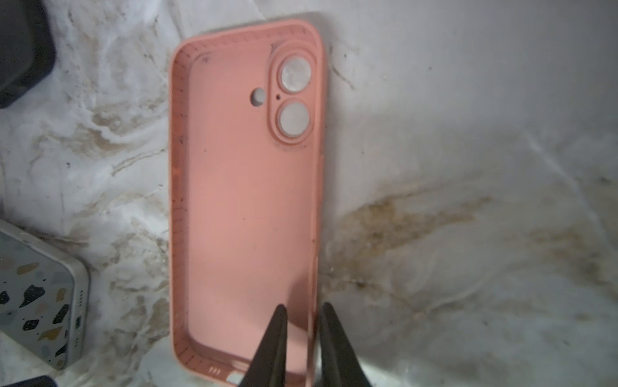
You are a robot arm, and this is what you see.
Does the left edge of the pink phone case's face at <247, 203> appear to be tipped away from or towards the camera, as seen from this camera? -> away from the camera
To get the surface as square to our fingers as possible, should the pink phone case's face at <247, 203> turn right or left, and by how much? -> turn it right by 17 degrees
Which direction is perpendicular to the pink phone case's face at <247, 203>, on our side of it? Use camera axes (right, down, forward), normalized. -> (-0.25, 0.07, -0.97)
